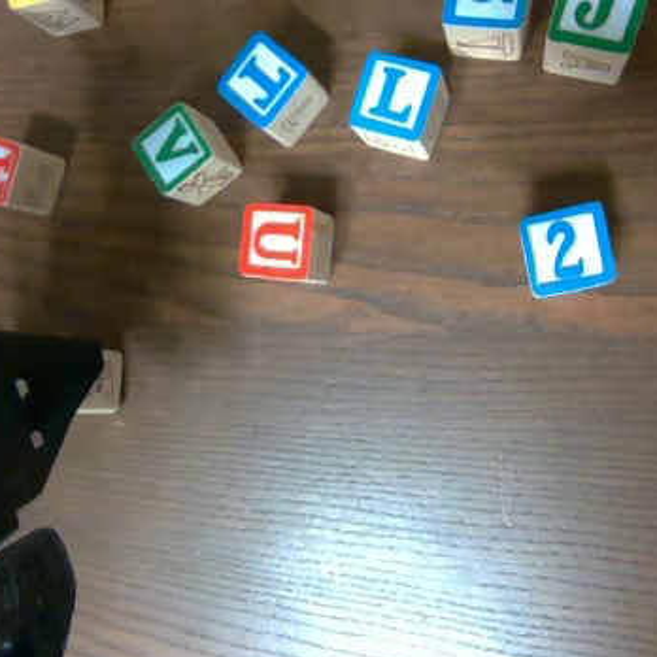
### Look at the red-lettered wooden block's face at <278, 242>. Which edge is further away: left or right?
The left edge.

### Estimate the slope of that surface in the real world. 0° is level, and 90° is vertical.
0°.

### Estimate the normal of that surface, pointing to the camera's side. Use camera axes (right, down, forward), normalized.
x=-0.30, y=0.02, z=-0.95

